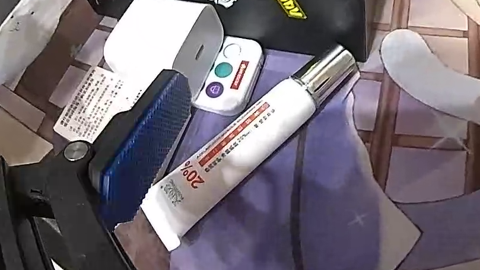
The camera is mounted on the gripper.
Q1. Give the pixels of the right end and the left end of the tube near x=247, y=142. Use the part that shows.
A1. x=346, y=49 and x=146, y=228

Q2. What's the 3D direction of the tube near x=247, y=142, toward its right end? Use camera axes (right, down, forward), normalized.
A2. (0.74, -0.68, -0.01)

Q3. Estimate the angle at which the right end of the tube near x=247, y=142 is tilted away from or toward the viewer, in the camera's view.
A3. 0 deg

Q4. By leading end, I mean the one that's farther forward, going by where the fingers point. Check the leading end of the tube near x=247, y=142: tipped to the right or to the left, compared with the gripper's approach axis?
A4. To the right

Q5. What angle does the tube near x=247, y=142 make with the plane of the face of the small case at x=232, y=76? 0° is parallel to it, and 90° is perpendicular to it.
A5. 3 deg

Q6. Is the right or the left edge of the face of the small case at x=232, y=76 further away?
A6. The left edge

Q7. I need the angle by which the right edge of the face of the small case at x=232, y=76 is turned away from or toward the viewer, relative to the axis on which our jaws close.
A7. Toward the viewer by 3 deg

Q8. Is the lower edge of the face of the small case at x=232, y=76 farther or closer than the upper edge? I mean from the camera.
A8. Closer

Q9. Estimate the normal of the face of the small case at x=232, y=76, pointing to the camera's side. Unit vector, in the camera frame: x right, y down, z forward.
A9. (-0.27, -0.37, -0.89)

